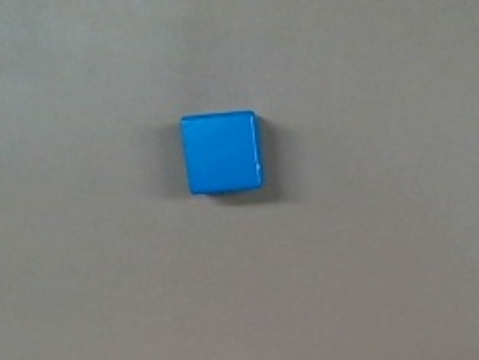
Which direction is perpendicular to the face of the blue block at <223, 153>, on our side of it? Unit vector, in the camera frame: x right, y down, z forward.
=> (-0.11, 0.01, -0.99)
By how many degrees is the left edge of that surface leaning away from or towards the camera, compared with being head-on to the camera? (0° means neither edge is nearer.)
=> 8 deg away from the camera
